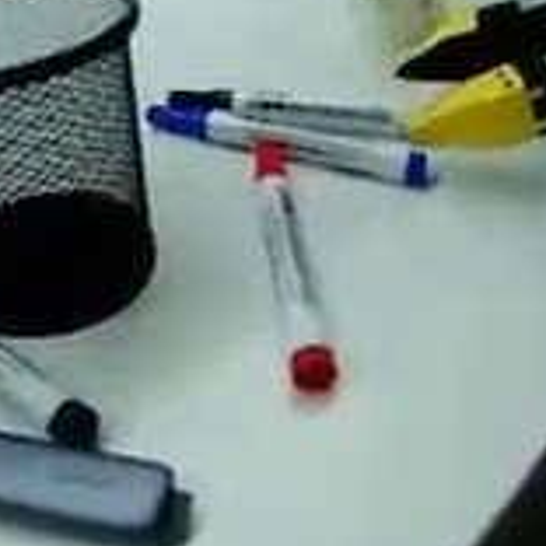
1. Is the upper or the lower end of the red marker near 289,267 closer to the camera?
lower
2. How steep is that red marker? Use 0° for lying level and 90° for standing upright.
0 degrees
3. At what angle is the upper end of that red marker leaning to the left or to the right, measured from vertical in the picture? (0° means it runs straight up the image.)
left by 13 degrees
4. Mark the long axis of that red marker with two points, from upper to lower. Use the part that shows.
259,141 and 315,392
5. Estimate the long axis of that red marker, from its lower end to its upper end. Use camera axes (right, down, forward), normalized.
[-0.13, -0.65, 0.75]
